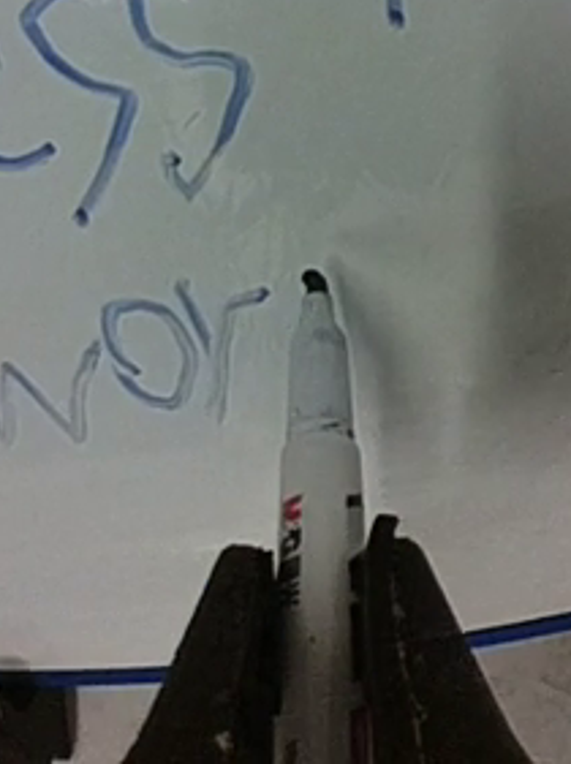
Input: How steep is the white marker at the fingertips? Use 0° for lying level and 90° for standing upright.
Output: 34 deg
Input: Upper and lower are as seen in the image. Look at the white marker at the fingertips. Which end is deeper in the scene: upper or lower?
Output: upper
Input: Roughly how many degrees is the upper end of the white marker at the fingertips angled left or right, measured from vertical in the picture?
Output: 0 deg
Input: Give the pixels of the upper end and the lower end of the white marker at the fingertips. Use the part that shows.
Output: (320, 270) and (318, 763)
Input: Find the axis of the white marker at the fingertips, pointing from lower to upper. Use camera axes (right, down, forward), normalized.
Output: [0.03, -0.57, 0.82]
